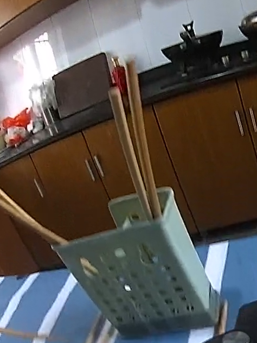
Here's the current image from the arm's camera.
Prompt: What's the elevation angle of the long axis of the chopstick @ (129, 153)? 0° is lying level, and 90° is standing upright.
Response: 63°

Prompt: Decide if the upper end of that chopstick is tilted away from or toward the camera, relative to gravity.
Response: Toward the camera

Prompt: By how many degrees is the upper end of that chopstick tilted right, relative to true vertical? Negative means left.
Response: 4

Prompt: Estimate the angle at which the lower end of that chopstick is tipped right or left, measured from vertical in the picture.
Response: Right by 16°

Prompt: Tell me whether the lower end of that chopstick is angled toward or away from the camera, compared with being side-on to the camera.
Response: Away from the camera

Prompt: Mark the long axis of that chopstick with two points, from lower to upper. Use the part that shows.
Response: (150, 219) and (113, 87)

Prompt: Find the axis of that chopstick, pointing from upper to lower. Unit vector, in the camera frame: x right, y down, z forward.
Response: (0.24, 0.70, 0.67)

